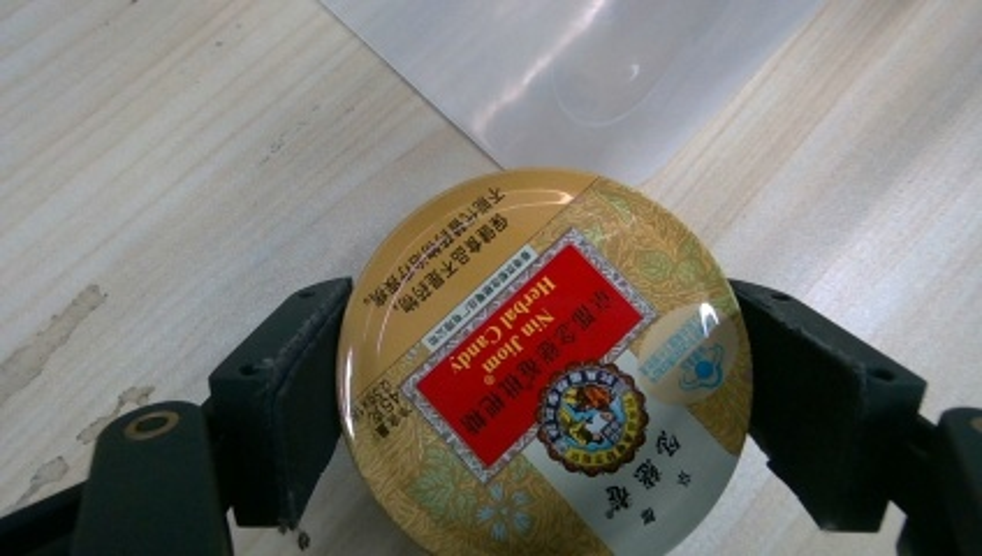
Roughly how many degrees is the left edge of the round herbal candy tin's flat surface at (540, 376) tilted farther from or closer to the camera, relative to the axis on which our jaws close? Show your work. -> Normal (right, down, forward): [0.03, -0.17, -0.98]
Line between the fingertips: [1.00, 0.00, 0.00]
Result: Closer to the camera by 2°.
